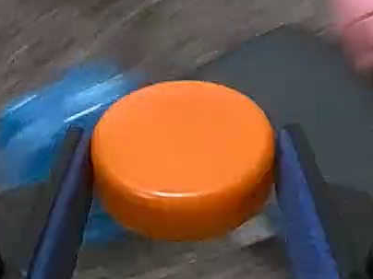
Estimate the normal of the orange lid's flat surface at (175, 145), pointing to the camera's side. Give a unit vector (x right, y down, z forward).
[-0.06, -0.67, -0.74]

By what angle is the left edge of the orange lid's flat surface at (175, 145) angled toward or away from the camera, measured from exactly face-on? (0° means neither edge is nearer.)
5 deg away from the camera.

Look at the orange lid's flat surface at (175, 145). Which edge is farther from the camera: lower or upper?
The upper edge.

